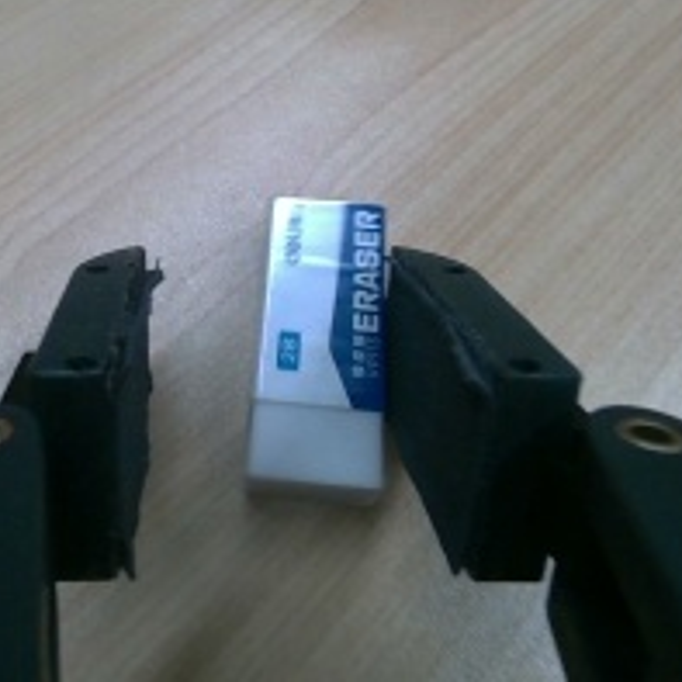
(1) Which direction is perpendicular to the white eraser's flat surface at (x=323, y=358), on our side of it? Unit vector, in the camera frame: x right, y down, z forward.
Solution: [0.16, -0.37, -0.92]
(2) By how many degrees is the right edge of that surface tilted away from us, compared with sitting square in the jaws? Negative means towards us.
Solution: -1
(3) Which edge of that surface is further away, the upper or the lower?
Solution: upper
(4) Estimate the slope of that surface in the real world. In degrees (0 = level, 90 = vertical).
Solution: 2 degrees
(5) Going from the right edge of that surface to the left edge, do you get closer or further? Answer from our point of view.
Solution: closer
